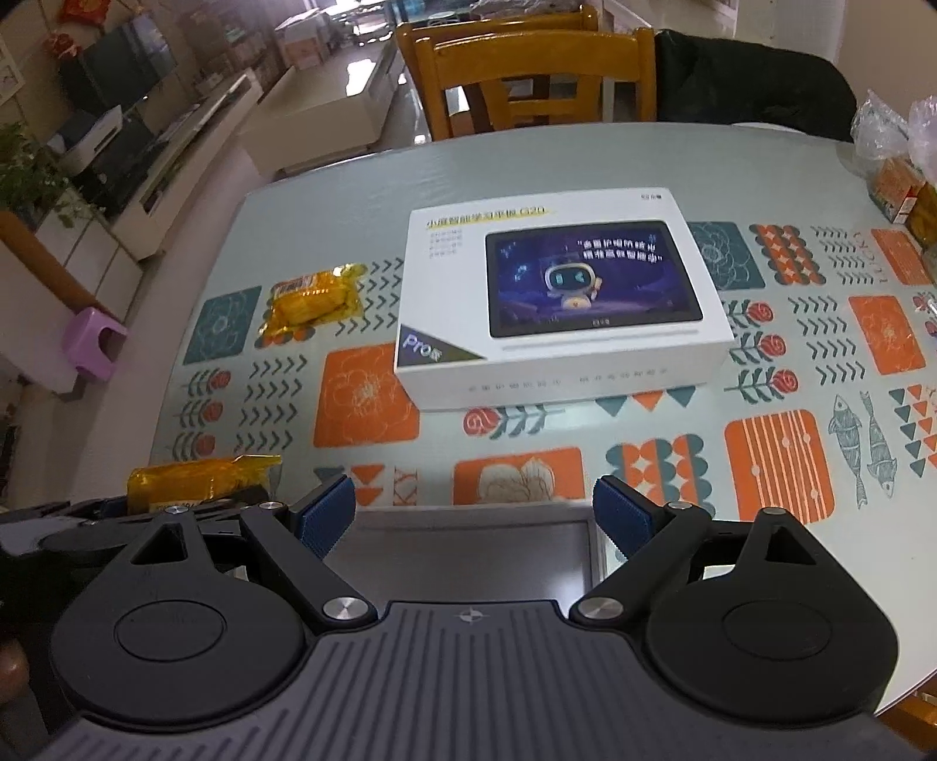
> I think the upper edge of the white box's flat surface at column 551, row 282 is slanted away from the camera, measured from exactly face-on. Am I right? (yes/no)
Yes
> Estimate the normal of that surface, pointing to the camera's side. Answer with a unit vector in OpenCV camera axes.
[-0.17, -0.46, -0.87]
